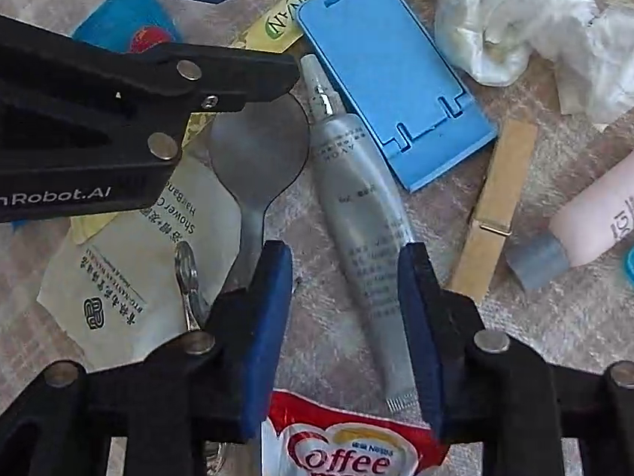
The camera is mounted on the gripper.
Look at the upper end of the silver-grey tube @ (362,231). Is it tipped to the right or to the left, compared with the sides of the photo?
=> left
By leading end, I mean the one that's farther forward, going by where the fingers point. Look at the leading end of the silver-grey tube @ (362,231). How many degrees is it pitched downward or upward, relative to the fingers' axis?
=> up by 64 deg
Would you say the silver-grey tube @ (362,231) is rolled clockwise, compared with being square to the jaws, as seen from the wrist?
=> no
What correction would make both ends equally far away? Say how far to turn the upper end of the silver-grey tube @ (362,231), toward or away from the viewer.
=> turn it away from the viewer by 1 deg
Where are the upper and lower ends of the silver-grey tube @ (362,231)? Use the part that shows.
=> (319,52) and (406,409)
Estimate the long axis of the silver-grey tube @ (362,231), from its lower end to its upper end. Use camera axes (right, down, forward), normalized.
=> x=-0.23, y=-0.97, z=-0.01
